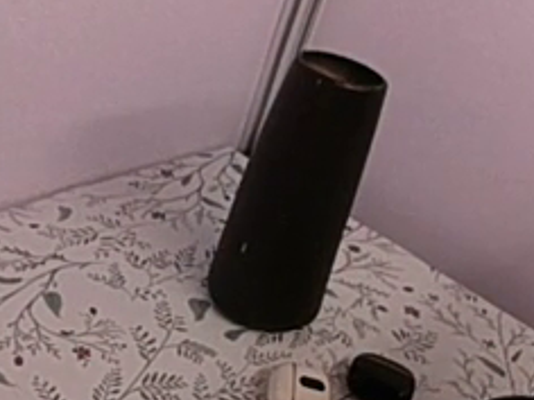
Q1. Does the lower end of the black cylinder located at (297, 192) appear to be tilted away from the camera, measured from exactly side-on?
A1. yes

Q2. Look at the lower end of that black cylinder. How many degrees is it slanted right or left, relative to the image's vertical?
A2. left by 19°

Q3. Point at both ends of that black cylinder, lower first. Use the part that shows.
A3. (251, 328) and (346, 58)

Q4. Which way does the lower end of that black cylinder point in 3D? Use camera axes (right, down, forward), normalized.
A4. x=-0.29, y=0.87, z=0.39

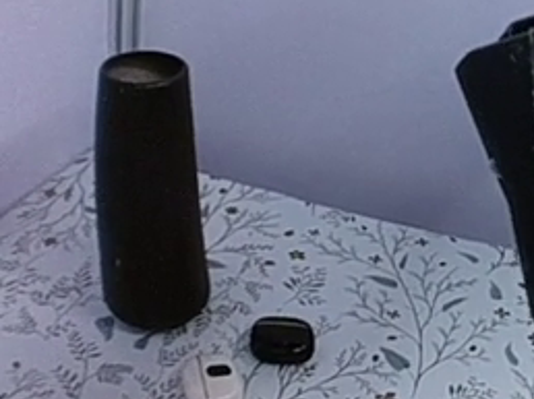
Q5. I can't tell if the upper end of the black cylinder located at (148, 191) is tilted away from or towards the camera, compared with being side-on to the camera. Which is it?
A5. towards

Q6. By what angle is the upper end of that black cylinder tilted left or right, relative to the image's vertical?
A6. left by 4°

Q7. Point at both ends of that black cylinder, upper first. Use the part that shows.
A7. (144, 52) and (163, 330)

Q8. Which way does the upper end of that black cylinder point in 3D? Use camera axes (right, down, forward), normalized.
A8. x=0.01, y=-0.88, z=-0.47

